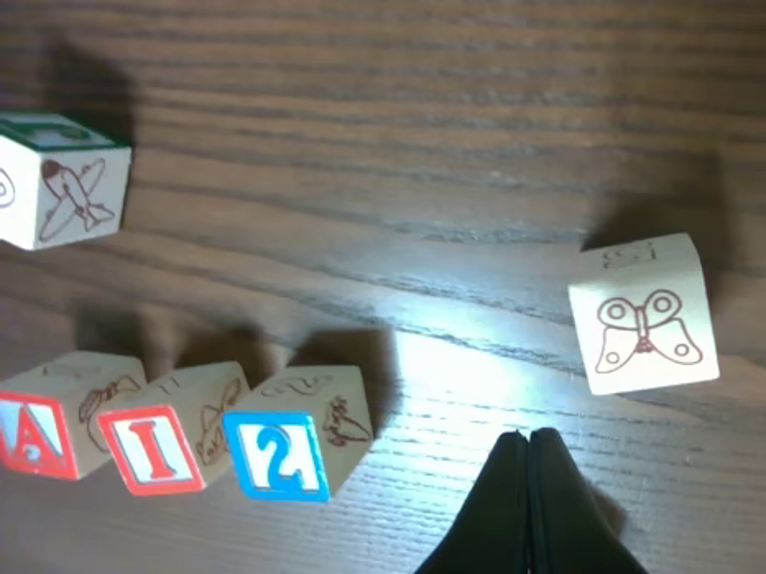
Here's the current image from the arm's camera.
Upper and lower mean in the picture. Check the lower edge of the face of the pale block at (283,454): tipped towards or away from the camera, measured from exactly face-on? Away.
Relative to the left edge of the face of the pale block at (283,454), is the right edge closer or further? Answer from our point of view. Closer.
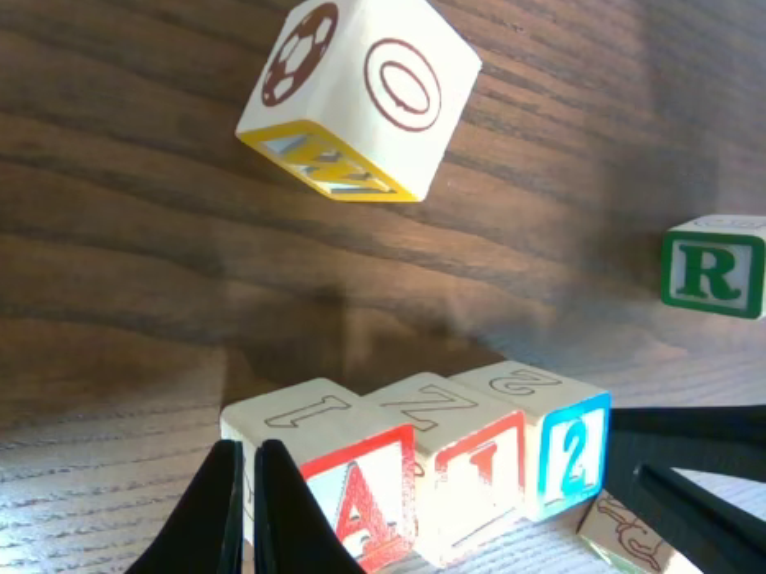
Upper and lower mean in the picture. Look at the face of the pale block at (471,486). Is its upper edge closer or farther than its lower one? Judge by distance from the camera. Closer.
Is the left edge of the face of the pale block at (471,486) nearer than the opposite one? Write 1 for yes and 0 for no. 1
